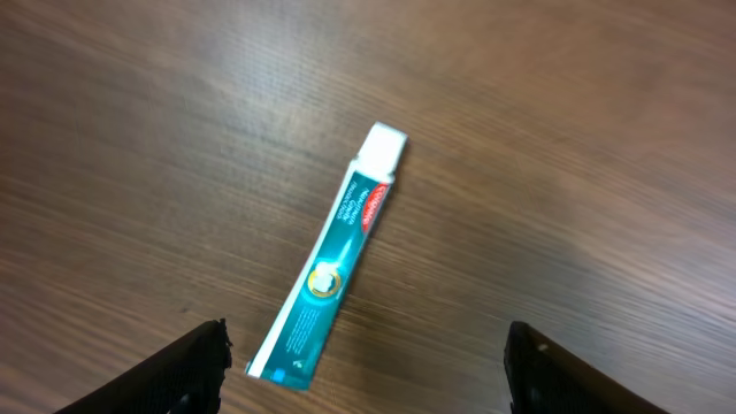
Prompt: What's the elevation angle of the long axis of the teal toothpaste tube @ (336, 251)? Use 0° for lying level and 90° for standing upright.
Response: 6 degrees

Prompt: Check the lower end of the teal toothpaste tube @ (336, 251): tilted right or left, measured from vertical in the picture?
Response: left

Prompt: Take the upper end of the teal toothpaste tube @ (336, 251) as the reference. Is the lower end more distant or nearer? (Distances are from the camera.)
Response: more distant

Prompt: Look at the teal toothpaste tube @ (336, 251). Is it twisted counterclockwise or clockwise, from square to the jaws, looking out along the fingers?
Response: clockwise

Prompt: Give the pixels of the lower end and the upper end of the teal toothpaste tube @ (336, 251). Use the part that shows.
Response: (275, 387) and (392, 127)

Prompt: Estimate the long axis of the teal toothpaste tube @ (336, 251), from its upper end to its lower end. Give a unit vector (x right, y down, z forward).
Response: x=-0.41, y=0.88, z=0.23

